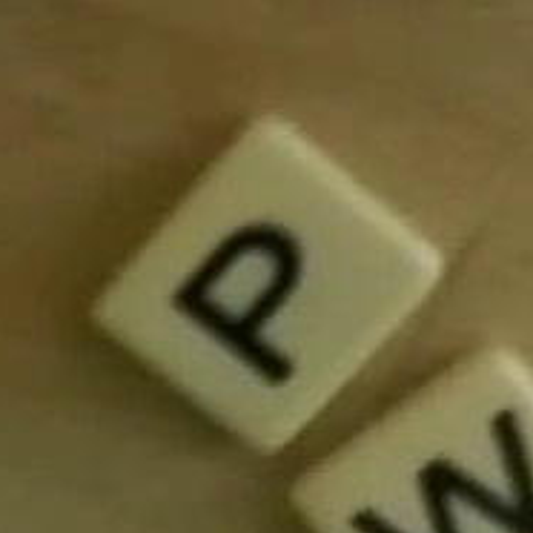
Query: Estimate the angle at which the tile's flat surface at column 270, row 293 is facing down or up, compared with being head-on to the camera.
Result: 11 degrees down
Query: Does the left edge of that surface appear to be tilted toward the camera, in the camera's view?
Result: yep
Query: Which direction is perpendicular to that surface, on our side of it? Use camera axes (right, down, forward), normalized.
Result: [0.28, 0.17, -0.95]
